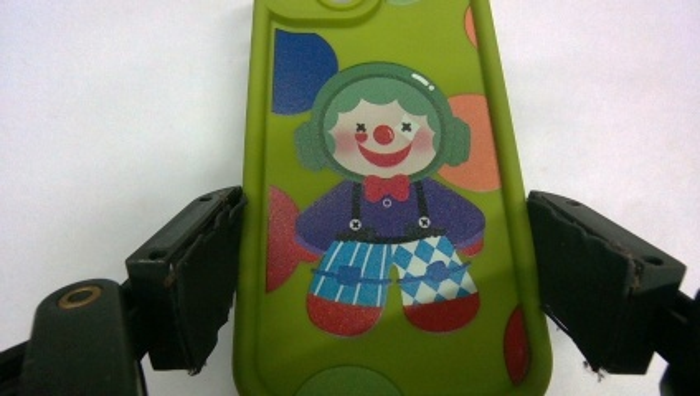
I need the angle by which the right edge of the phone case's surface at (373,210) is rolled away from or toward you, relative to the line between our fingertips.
away from me by 1°
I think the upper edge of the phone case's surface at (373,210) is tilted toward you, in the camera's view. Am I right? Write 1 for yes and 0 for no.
0
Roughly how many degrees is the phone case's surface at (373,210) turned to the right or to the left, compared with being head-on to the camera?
to the right by 5°
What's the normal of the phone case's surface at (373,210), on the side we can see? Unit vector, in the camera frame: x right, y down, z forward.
(0.02, -0.28, -0.96)
